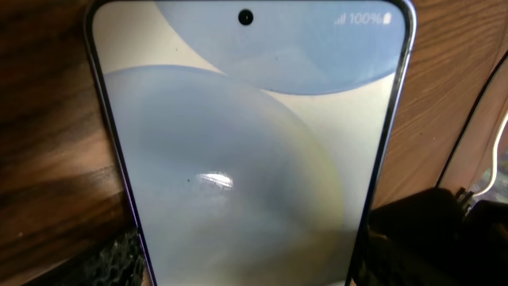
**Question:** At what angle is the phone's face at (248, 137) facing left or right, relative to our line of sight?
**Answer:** Left by 2°.

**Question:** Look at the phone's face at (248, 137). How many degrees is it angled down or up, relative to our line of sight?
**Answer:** Down by 23°.

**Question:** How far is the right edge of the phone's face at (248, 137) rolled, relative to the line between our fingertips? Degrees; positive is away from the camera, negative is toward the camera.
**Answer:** 0

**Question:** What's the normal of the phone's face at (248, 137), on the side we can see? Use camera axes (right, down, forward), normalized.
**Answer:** (-0.01, 0.41, -0.91)

